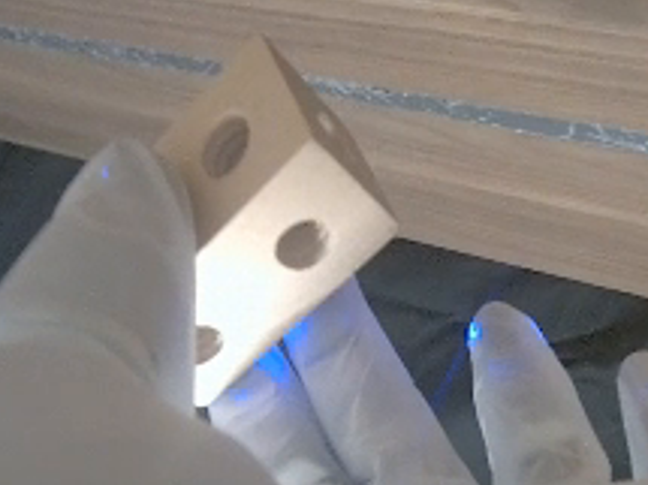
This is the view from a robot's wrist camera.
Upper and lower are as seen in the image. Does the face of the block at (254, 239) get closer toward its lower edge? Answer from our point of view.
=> no
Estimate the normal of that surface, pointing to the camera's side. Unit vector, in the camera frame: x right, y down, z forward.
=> x=0.19, y=0.51, z=-0.84
